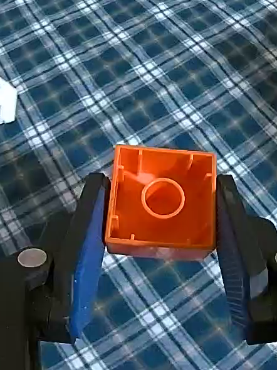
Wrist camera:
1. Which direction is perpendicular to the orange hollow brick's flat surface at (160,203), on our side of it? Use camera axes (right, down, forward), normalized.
[-0.01, -0.28, -0.96]
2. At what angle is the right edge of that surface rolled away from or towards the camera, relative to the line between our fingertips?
away by 1°
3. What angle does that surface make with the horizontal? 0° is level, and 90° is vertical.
8°
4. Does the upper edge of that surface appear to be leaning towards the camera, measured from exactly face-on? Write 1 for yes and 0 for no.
0
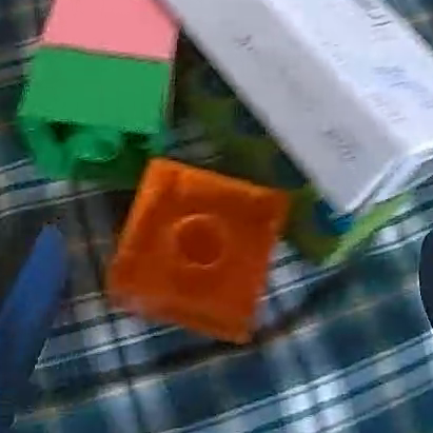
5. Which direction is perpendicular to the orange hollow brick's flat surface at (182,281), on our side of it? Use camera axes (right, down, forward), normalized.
[0.11, -0.33, -0.94]
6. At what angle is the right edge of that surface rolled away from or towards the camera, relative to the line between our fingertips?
away by 7°
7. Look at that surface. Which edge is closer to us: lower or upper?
lower
